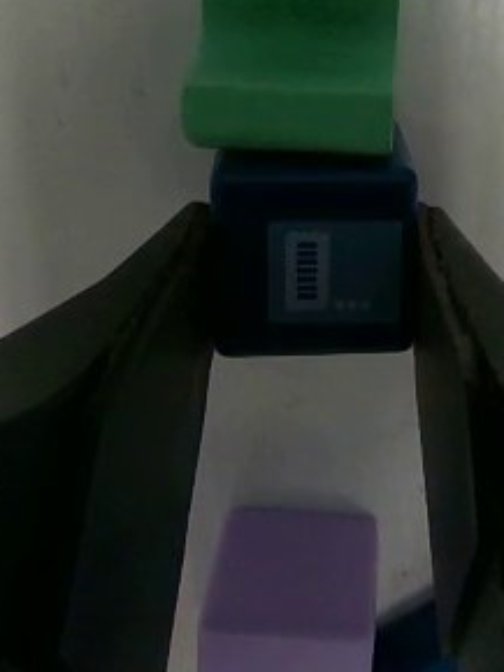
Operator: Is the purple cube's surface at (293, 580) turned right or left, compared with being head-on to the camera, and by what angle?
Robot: 4 degrees right.
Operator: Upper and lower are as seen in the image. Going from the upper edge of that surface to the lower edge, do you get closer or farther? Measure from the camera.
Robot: Closer.
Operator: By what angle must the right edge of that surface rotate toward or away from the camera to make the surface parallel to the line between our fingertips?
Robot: Turn it 4 degrees toward the camera.
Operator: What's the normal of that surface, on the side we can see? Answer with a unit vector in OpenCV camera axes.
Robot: x=0.03, y=-0.87, z=-0.49
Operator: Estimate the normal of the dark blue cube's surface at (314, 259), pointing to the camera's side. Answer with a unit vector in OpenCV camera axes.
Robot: x=-0.07, y=0.40, z=-0.91
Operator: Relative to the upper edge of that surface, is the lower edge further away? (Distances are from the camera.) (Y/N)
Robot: Y
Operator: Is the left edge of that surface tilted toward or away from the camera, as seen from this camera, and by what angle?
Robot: 1 degree away from the camera.
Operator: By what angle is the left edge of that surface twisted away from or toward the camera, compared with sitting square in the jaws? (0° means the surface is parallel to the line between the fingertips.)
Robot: 2 degrees toward the camera.
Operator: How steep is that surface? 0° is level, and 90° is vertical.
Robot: 7 degrees.
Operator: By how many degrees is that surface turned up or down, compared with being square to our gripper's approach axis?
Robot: 40 degrees up.
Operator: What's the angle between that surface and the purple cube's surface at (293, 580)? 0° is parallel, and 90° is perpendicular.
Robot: 85 degrees.
